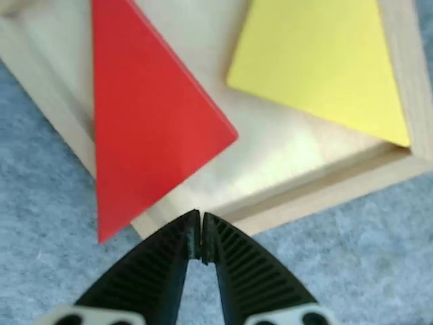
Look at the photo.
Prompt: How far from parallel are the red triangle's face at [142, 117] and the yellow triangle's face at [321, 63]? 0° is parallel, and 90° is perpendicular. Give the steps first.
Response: Normal (right, down, forward): x=-0.06, y=0.41, z=-0.91
Other normal: x=-0.09, y=0.46, z=-0.88
Result: 4°

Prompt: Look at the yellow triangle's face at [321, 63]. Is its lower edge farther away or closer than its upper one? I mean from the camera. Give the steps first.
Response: Normal (right, down, forward): x=-0.09, y=0.46, z=-0.88
Result: Farther away

